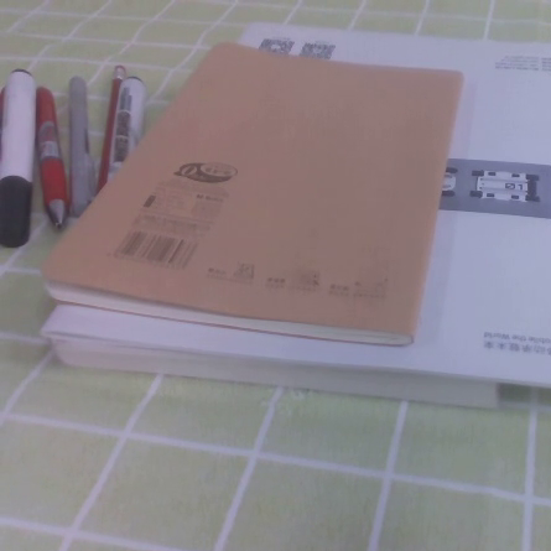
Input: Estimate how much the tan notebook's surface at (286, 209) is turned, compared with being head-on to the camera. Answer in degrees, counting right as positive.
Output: -3
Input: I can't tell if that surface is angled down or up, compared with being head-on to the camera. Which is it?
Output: Up
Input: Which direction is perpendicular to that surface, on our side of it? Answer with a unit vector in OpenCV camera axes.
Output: x=-0.05, y=-0.75, z=-0.66
